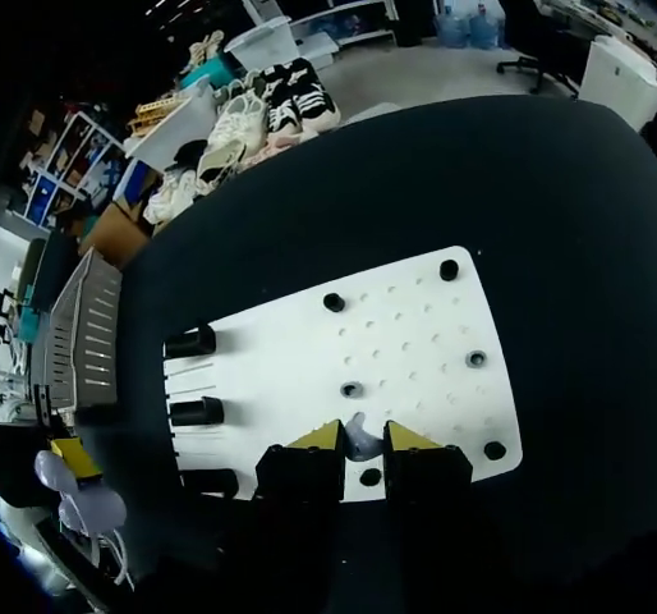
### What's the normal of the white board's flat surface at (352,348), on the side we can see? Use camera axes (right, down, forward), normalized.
(-0.35, -0.26, -0.90)

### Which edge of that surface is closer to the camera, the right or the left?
right

